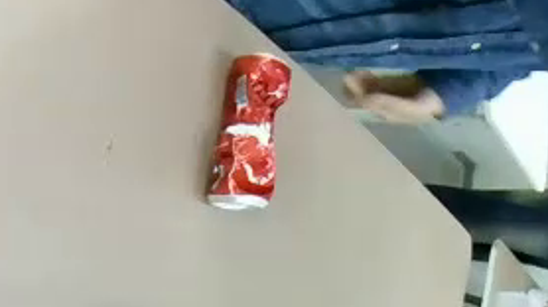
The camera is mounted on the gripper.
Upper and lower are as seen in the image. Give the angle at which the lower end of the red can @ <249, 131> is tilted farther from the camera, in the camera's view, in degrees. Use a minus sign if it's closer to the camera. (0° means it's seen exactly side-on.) -18
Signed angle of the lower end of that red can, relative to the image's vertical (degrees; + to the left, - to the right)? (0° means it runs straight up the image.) 8
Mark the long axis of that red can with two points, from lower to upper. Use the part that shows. <238, 210> and <259, 52>
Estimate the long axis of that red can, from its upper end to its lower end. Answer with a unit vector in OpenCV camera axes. [-0.13, 0.95, -0.29]
